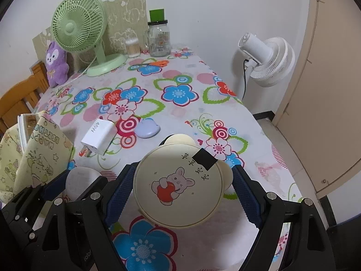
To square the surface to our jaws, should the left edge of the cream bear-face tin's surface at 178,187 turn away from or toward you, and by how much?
turn it 3 degrees toward me
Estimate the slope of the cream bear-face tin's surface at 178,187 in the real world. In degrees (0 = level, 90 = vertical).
10 degrees
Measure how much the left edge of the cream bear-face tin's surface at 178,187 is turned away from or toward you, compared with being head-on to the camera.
4 degrees away from me
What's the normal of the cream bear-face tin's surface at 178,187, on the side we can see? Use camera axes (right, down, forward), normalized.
x=-0.06, y=-0.47, z=-0.88
